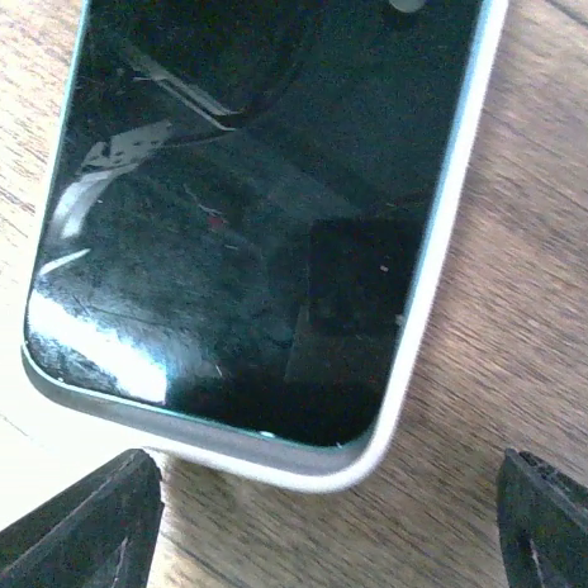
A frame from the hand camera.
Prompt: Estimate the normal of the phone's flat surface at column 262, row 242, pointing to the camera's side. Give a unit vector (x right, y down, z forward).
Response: [-0.12, -0.07, -0.99]

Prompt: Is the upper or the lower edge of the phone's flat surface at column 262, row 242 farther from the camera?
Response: upper

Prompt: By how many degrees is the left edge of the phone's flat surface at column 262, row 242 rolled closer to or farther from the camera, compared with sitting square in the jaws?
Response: 3° farther

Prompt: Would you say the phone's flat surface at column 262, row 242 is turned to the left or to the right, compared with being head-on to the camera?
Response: left

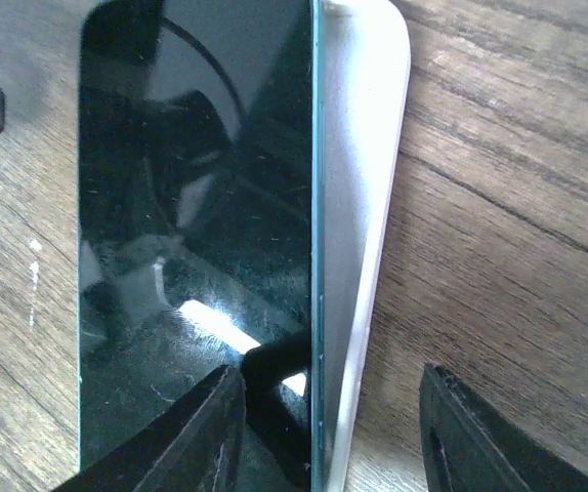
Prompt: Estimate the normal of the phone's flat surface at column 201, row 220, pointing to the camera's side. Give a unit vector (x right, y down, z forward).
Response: [-0.33, 0.02, -0.95]

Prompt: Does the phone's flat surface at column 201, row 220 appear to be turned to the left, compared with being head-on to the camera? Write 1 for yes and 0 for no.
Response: 1

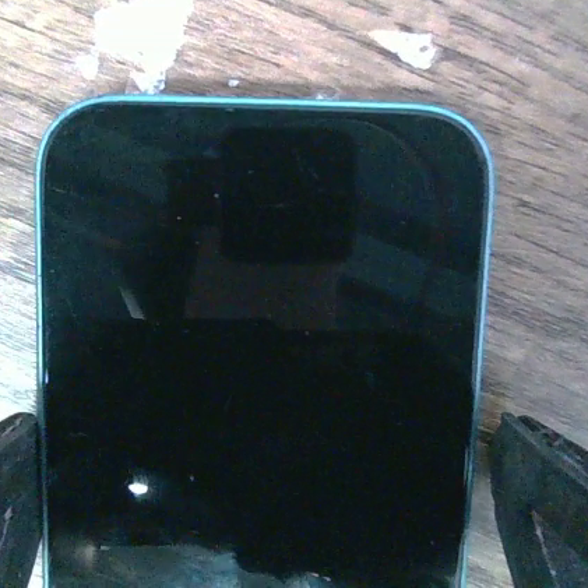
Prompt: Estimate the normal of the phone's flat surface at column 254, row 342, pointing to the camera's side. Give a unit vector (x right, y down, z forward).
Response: [0.07, 0.17, -0.98]

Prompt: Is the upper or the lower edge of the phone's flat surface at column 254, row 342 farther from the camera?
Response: lower

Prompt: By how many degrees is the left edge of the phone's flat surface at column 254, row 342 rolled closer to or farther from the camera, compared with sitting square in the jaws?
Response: 1° closer

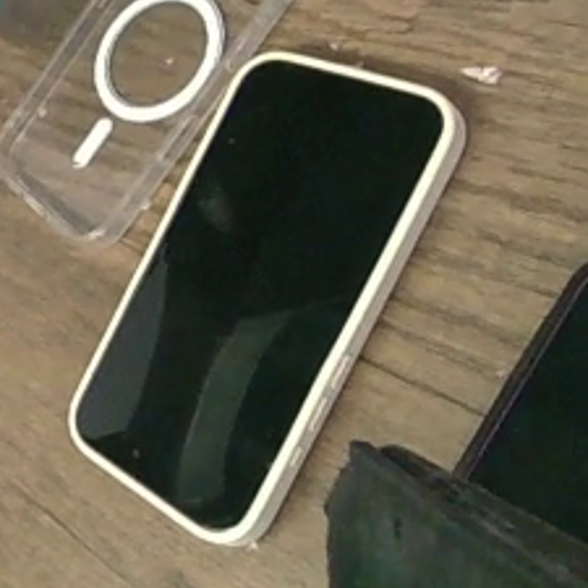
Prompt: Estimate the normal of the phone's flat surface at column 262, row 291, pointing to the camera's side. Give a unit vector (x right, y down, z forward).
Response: [-0.41, -0.24, -0.88]

